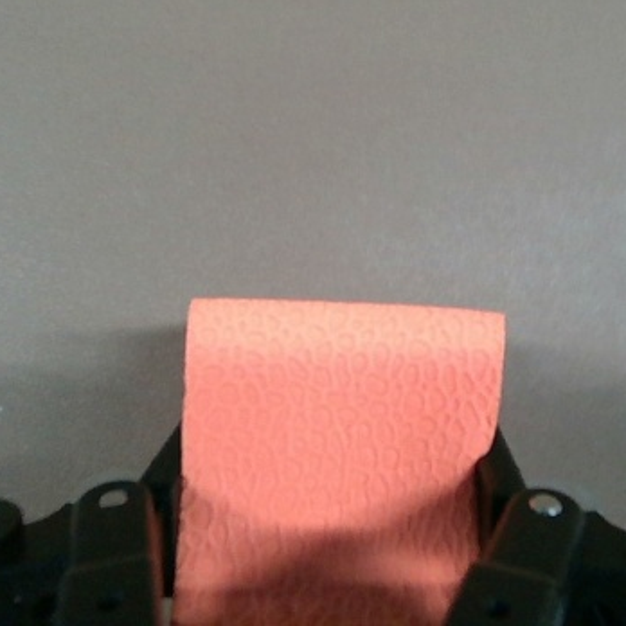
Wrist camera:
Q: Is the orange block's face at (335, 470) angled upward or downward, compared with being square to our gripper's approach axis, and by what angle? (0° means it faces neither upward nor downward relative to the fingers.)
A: 11 deg upward
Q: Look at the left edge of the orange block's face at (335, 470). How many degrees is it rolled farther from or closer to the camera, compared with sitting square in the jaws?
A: 7 deg closer to the camera
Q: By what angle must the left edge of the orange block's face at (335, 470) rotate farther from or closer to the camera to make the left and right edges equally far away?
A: turn it 2 deg farther from the camera
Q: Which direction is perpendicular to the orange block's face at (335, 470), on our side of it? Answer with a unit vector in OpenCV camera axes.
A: (0.01, 0.04, -1.00)
